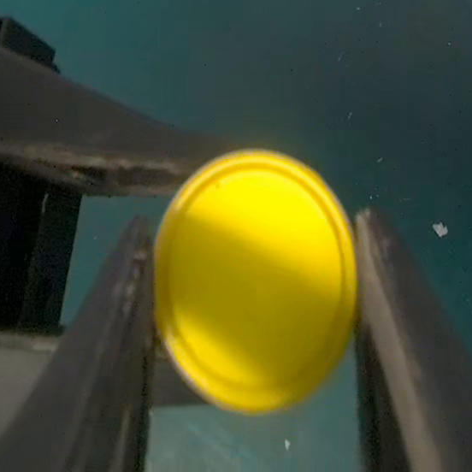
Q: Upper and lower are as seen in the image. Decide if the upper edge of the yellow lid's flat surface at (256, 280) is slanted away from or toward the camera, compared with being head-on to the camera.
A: Toward.
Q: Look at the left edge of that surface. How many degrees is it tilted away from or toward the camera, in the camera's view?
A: 2° away.
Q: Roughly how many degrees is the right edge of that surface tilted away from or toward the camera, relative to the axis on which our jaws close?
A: 3° toward.
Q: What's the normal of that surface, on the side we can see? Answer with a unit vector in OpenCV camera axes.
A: (-0.06, 0.15, -0.99)
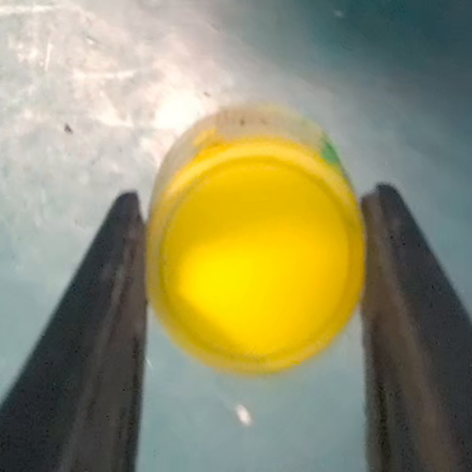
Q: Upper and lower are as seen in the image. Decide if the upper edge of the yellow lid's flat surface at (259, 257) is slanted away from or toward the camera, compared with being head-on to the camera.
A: Toward.
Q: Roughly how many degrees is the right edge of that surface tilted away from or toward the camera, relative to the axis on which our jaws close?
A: 0°.
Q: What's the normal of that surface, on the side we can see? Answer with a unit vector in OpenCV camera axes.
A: (-0.01, 0.49, -0.87)
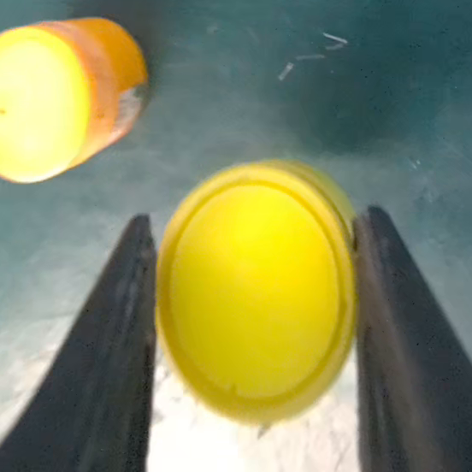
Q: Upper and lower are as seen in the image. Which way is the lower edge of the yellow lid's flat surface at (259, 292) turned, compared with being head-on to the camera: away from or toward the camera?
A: Away.
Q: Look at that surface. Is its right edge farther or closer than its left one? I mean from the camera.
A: Closer.
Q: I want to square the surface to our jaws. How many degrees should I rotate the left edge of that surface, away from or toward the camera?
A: Turn it 10° toward the camera.
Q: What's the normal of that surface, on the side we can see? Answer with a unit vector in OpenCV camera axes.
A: (-0.19, 0.22, -0.96)
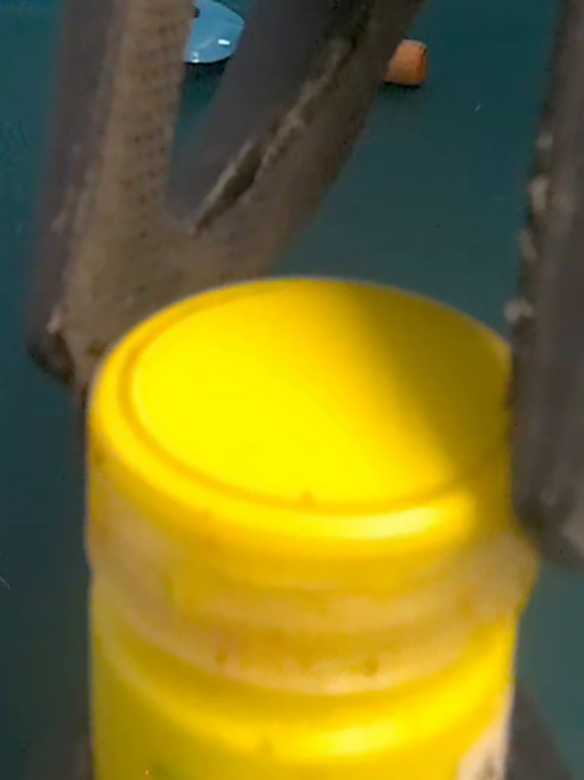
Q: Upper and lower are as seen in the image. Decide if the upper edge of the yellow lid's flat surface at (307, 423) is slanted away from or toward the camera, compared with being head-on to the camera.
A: Away.
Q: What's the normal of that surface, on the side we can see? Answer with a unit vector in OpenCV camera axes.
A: (0.05, -0.79, -0.62)
